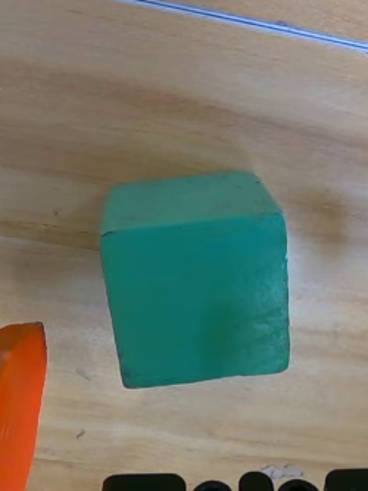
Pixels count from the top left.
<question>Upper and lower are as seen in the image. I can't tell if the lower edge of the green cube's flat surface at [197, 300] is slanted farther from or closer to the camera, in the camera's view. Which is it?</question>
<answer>Farther from the camera.</answer>
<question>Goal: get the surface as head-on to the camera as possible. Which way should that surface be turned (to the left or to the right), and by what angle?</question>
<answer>Turn it 6° to the left.</answer>
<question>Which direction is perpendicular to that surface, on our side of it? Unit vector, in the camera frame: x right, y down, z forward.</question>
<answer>[0.07, 0.31, -0.95]</answer>
